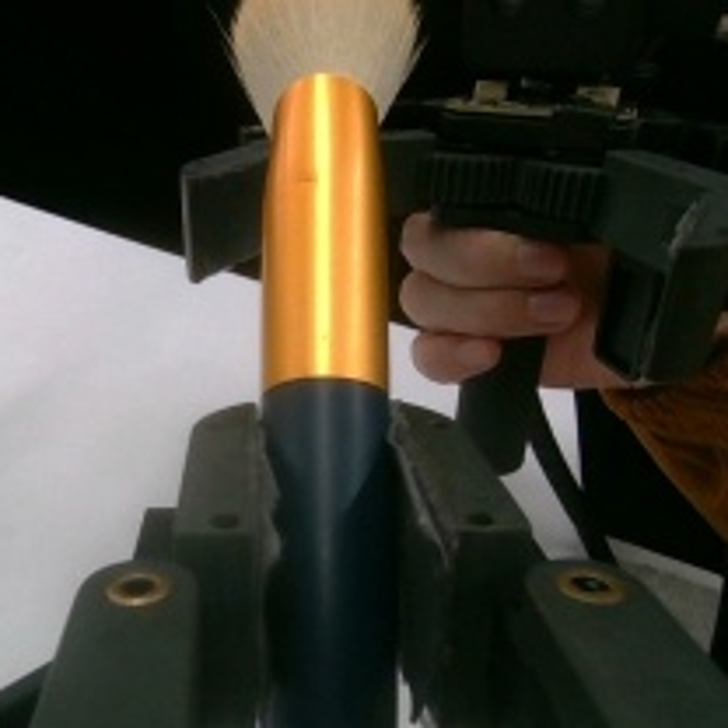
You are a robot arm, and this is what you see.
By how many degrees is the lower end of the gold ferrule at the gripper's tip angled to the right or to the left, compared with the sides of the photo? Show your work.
Ends: lower [327, 386]; upper [325, 74]
Result: 0 degrees
